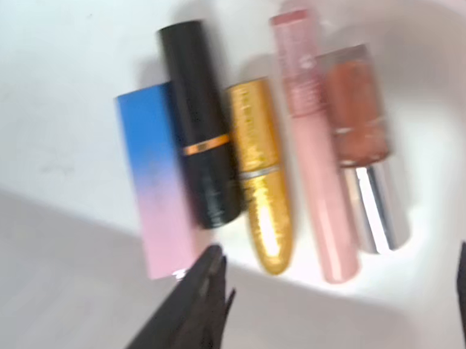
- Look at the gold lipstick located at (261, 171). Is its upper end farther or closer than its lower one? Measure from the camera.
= Closer.
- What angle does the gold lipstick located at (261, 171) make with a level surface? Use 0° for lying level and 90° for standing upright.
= 0 degrees.
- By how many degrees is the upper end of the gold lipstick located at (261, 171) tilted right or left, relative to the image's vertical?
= 9 degrees left.
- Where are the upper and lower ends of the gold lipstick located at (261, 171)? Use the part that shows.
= (246, 81) and (278, 274)
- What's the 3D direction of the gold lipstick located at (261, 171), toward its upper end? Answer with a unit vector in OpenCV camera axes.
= (-0.21, -0.95, -0.21)
